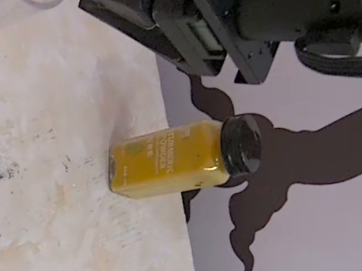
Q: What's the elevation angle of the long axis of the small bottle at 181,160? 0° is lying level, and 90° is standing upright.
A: 86°.
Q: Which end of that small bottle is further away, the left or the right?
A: Left.
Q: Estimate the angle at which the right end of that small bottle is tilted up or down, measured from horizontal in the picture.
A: Up by 11°.
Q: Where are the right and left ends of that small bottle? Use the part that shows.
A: 263,143 and 108,174
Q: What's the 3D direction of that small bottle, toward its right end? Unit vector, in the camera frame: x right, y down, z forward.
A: x=0.93, y=-0.17, z=-0.33
